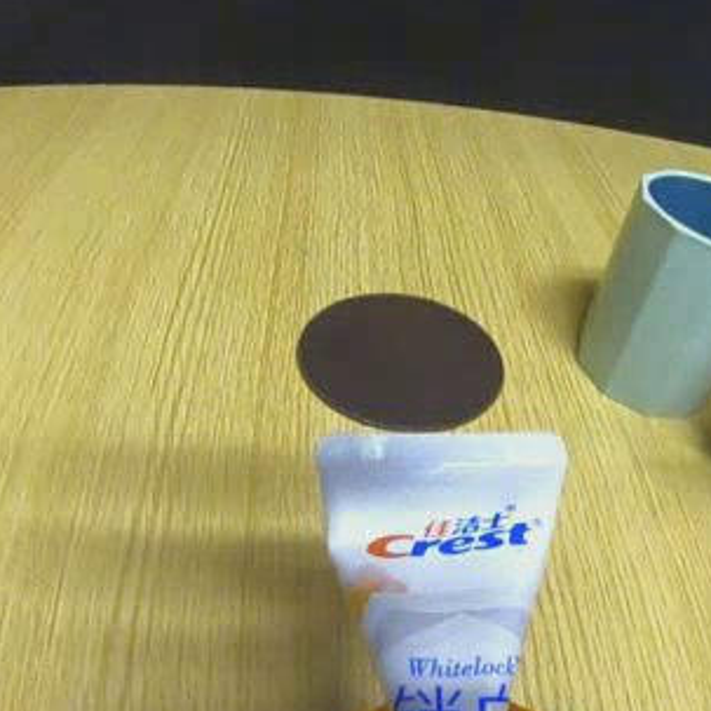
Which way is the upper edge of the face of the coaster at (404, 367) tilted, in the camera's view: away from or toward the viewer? Away from the viewer
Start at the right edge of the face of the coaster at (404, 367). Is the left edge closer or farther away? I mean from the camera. Closer
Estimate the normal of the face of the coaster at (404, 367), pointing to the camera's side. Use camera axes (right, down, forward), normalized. [0.12, -0.71, -0.70]
